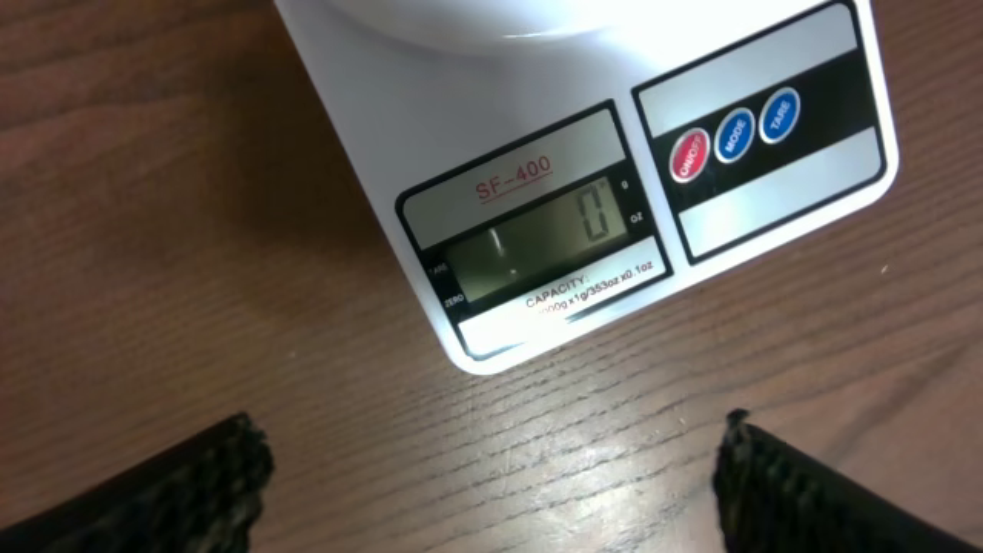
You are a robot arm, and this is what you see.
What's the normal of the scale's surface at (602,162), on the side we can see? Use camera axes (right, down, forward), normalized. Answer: x=0.09, y=0.23, z=-0.97
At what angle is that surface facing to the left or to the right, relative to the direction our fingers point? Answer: 6° right
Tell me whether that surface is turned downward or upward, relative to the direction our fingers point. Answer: Up
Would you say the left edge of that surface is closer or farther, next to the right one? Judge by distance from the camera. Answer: Closer
